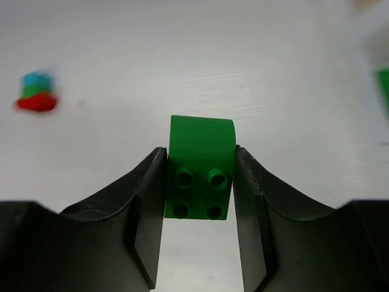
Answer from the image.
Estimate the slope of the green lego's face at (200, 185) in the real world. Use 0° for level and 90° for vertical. 31°
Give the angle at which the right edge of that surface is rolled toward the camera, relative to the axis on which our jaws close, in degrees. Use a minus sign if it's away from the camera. -2
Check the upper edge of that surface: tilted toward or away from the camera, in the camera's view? Toward
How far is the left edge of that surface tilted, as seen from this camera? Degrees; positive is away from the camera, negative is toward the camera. -2
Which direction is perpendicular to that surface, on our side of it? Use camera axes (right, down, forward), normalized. x=0.01, y=0.26, z=-0.96
